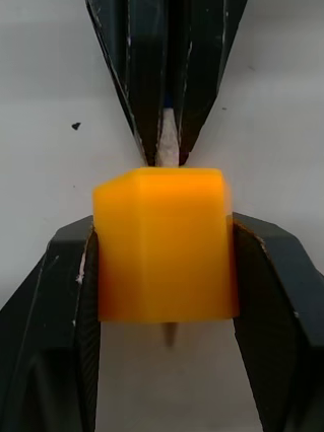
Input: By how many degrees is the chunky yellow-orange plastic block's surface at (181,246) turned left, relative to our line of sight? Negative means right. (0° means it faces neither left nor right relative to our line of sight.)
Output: -18
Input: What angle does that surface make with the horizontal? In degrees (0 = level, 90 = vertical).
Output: 10°
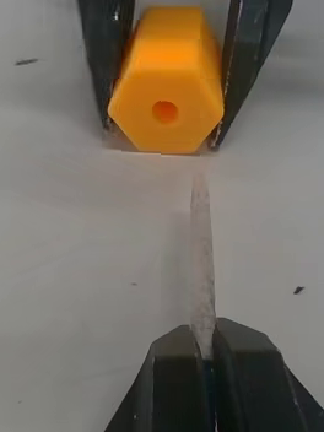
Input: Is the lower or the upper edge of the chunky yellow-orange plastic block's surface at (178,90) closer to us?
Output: the upper edge
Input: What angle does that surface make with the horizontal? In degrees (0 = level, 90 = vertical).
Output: 89°
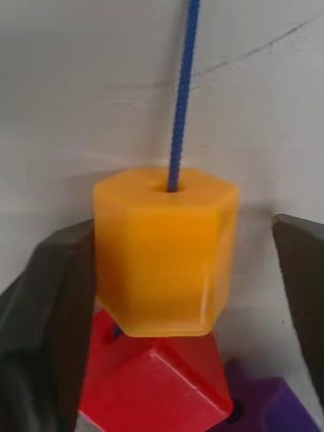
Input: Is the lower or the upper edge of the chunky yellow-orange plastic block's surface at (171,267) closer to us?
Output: the upper edge
